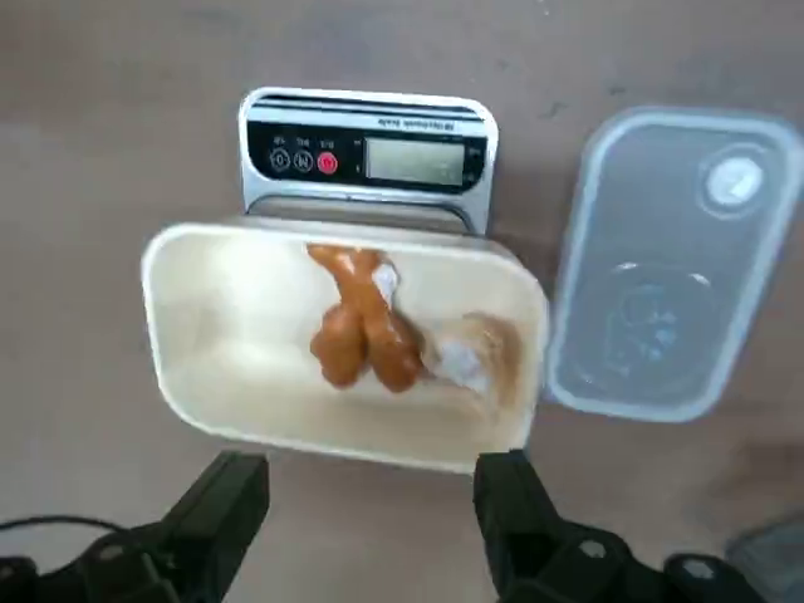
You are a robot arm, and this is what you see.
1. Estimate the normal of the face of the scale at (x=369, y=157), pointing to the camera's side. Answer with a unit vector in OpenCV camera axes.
x=-0.15, y=0.34, z=-0.93
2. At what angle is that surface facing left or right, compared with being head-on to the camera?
Left by 12°
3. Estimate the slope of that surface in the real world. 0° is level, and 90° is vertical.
2°
